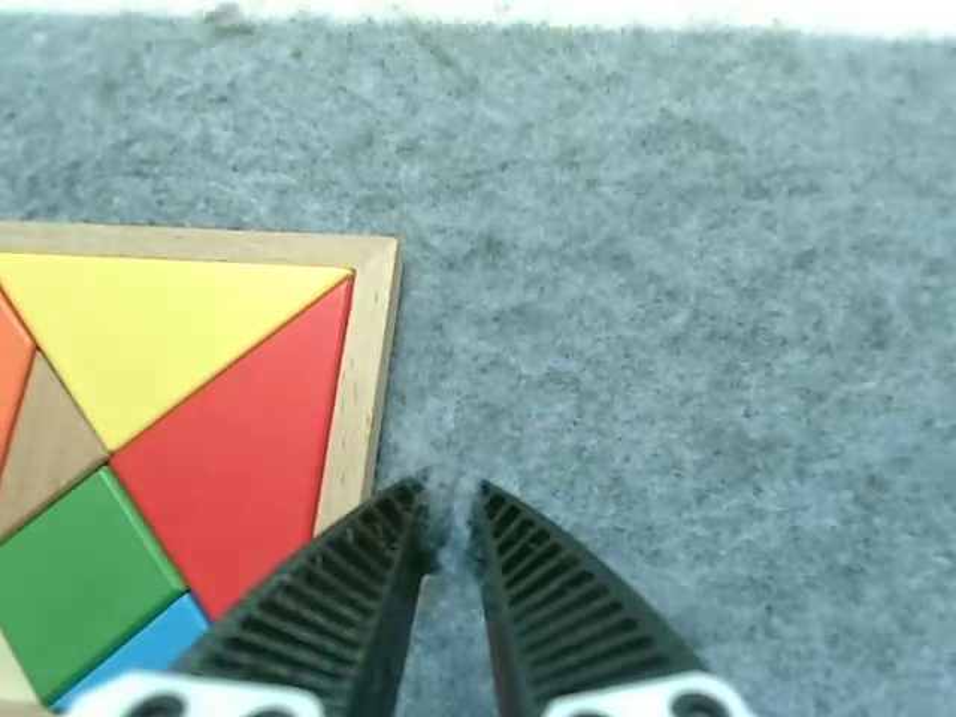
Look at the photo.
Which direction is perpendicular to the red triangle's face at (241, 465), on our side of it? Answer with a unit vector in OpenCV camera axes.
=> [-0.05, -0.33, -0.94]
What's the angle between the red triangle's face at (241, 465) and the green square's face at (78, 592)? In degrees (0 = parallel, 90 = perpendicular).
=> 1 degree.
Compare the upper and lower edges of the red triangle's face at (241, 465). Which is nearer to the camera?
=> The lower edge.
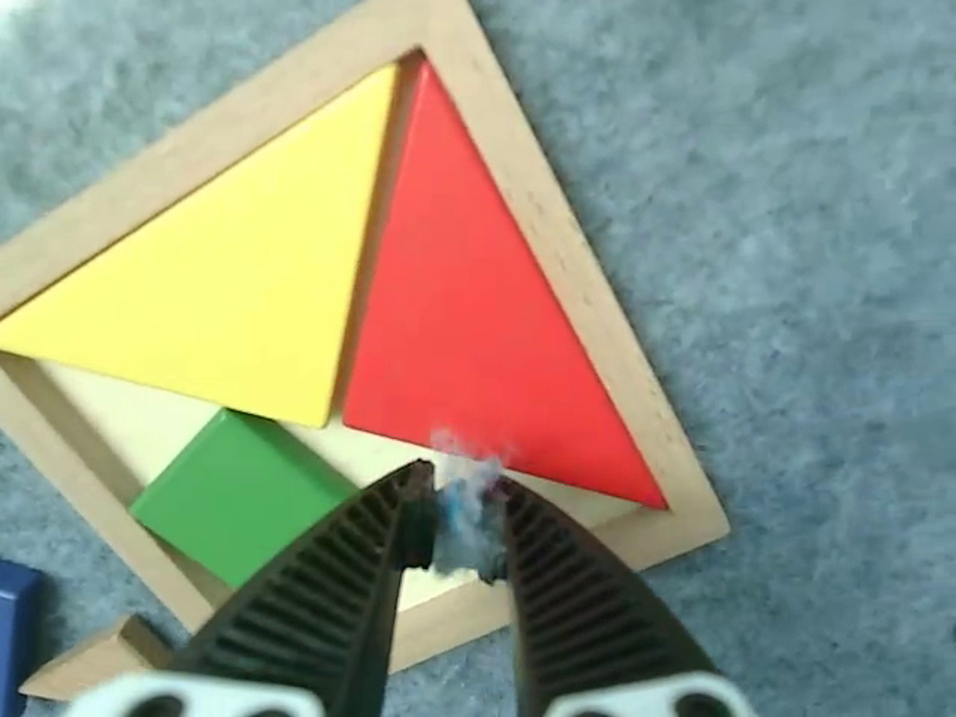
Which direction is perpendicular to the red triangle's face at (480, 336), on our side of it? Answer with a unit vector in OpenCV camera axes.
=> [-0.06, 0.36, -0.93]
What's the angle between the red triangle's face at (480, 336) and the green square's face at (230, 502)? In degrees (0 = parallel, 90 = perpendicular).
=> 1 degree.
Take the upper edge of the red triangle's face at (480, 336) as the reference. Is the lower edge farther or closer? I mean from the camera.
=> Farther.
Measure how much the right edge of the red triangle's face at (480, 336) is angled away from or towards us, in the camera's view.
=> Towards us by 4 degrees.
